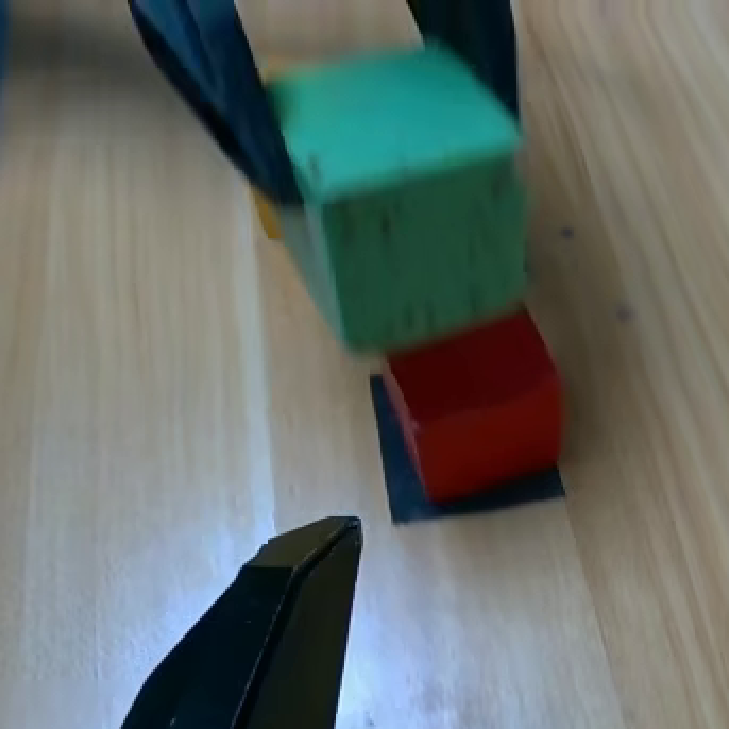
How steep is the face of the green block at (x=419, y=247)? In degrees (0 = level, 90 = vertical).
82 degrees
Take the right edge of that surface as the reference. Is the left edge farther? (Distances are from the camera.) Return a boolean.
false
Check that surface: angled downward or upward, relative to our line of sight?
down
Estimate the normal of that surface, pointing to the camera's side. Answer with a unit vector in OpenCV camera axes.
[0.28, 0.60, -0.75]
